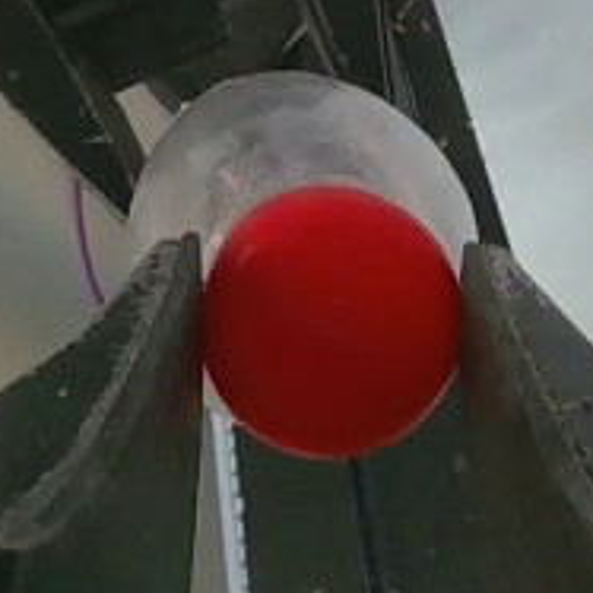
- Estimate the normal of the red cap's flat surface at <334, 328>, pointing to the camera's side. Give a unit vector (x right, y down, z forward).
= x=0.05, y=0.23, z=-0.97
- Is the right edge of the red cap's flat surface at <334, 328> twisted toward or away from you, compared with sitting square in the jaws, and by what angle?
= Away by 6 degrees
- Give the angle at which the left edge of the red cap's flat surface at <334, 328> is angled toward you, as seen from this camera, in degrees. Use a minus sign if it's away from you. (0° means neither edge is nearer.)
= 5
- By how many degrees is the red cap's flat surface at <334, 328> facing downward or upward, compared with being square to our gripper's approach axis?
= Up by 45 degrees
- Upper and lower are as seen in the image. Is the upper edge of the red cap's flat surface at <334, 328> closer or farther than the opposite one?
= Closer
